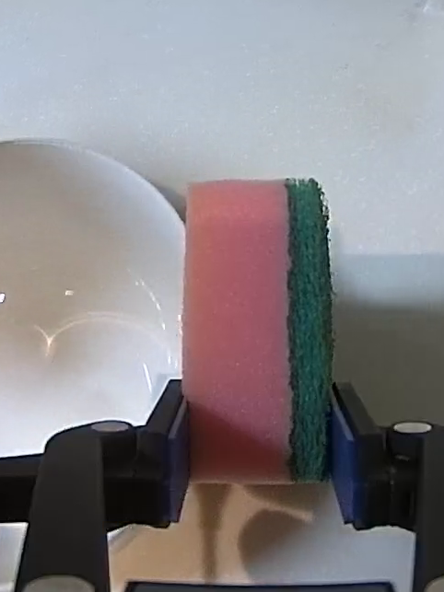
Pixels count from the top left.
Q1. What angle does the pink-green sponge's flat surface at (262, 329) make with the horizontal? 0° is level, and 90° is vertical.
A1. 12°

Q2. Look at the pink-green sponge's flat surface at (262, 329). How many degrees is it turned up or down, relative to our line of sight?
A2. up by 11°

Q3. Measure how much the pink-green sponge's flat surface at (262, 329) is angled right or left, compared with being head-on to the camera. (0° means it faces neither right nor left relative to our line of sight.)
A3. left by 1°

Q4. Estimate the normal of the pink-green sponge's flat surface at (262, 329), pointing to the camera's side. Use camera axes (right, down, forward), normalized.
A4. (-0.06, -0.23, -0.97)

